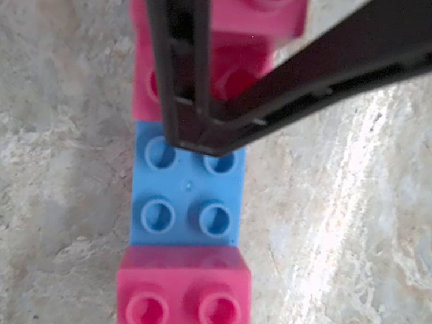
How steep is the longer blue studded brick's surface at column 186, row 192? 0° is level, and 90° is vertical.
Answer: 6°
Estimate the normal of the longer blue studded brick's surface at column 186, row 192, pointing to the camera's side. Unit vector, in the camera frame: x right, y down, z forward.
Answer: (0.05, 0.03, -1.00)
